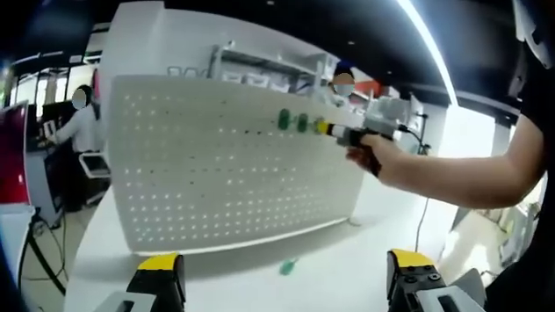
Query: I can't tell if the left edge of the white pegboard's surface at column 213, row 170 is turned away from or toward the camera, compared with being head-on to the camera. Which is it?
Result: toward
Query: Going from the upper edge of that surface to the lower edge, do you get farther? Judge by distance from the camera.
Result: yes
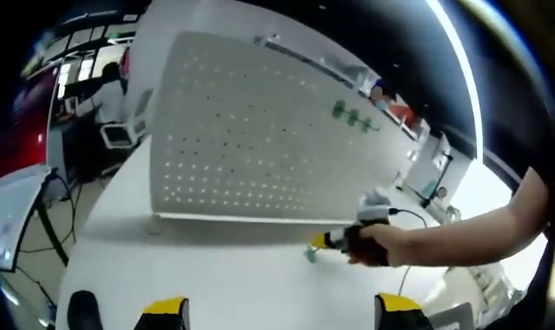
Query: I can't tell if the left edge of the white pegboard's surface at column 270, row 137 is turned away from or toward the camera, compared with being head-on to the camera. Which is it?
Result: toward
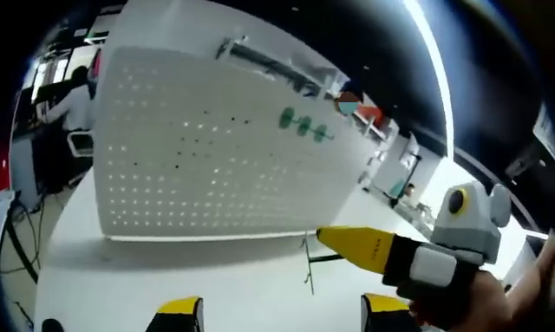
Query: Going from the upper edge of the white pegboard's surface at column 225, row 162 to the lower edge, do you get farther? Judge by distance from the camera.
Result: yes
